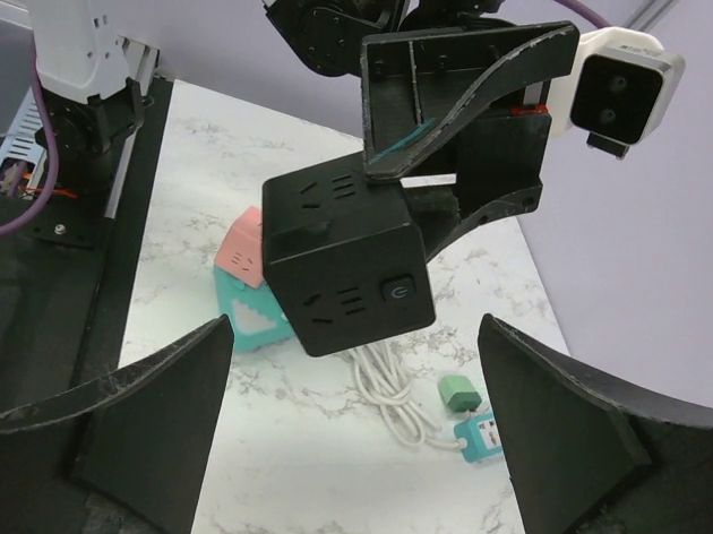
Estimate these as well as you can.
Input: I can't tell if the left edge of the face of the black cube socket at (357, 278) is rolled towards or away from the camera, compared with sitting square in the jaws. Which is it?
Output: towards
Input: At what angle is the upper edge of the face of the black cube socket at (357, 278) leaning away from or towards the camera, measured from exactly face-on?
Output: towards by 42 degrees
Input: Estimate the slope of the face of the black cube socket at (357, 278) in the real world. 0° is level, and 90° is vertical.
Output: 75 degrees
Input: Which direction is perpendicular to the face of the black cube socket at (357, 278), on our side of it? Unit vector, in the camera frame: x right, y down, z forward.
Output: (0.15, 0.64, -0.75)
